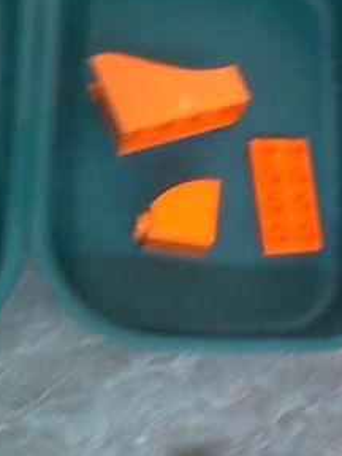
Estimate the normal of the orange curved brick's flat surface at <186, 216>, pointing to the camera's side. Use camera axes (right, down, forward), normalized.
(0.13, -0.22, -0.97)
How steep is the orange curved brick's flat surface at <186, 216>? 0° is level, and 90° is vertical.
1 deg
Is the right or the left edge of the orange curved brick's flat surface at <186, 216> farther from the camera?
right
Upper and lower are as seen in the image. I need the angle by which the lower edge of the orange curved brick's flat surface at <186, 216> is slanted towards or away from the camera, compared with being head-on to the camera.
14 deg towards
